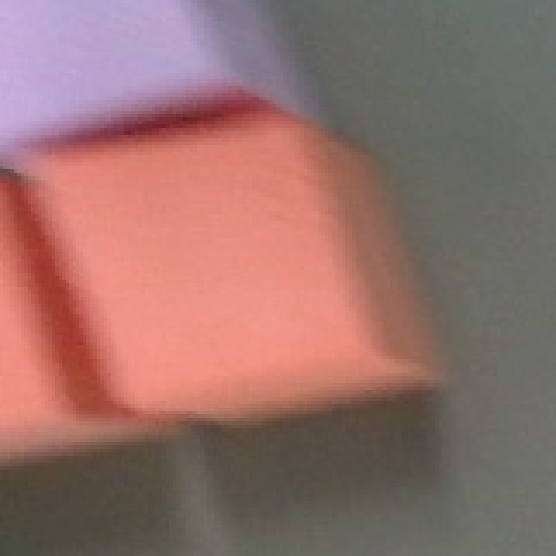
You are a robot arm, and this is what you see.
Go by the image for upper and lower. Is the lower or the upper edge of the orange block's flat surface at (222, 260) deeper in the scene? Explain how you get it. Normal (right, down, forward): x=-0.26, y=-0.13, z=-0.96
Result: Upper.
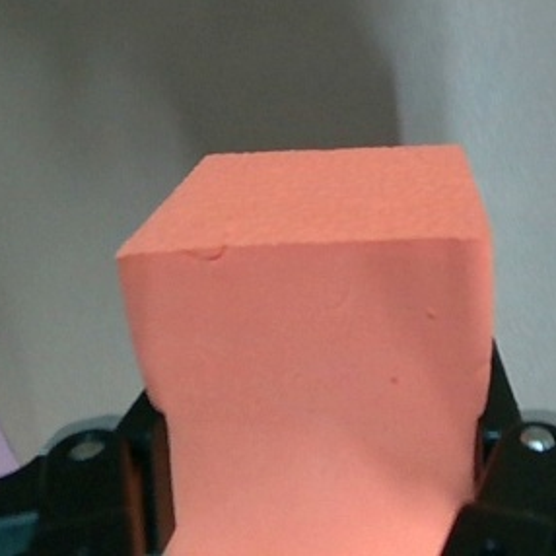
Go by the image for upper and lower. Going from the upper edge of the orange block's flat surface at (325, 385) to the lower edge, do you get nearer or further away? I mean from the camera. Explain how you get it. Normal (right, down, forward): x=-0.14, y=0.42, z=-0.90
Result: Further away.
